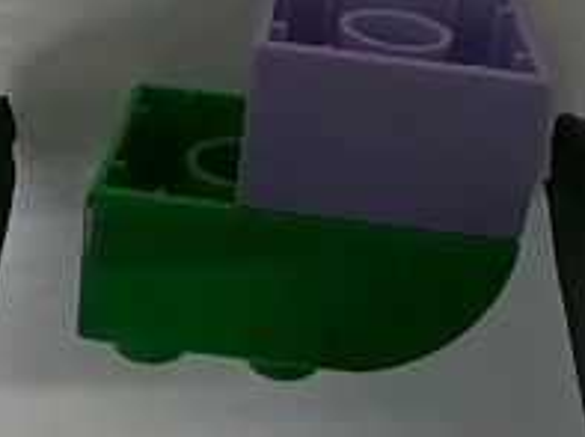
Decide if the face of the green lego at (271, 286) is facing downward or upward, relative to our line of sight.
down
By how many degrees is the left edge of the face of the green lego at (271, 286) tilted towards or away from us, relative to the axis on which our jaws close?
away by 2°
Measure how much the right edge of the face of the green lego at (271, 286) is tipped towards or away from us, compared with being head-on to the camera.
towards by 5°
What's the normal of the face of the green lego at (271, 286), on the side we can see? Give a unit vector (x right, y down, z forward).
(-0.06, 0.49, -0.87)
